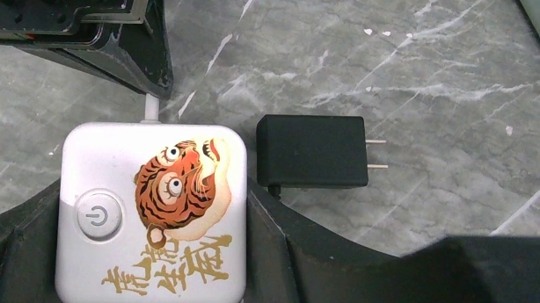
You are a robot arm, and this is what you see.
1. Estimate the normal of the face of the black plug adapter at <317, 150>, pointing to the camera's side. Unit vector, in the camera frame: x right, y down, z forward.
x=0.23, y=-0.14, z=-0.96
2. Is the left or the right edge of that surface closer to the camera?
Left.
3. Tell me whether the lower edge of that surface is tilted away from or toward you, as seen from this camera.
Toward.
